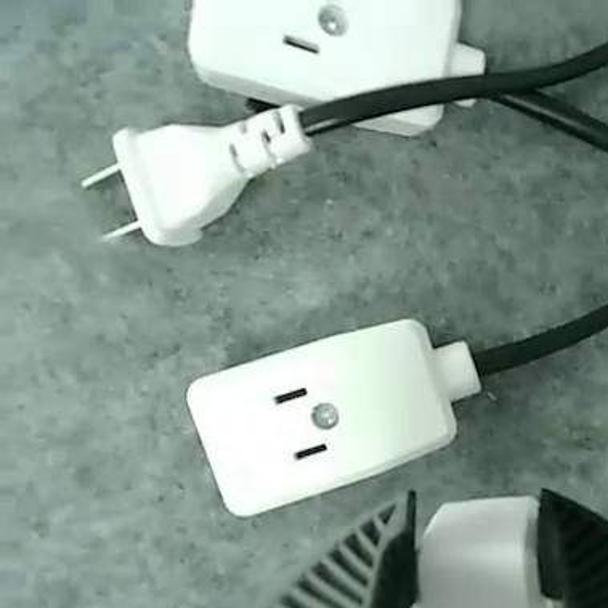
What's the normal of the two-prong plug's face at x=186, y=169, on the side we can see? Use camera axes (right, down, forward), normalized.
[-0.37, 0.00, -0.93]
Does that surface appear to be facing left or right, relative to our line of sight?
Left.
